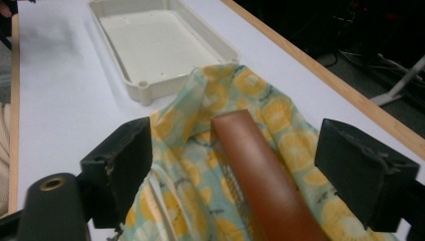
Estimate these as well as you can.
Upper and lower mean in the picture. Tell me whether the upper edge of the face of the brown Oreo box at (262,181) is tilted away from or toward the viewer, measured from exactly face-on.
away from the viewer
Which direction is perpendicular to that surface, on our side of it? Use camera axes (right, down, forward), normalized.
(0.05, -0.64, -0.77)
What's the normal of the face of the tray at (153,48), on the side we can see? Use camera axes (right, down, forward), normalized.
(0.11, -0.65, -0.75)
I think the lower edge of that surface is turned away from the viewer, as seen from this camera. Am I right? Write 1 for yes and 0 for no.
0
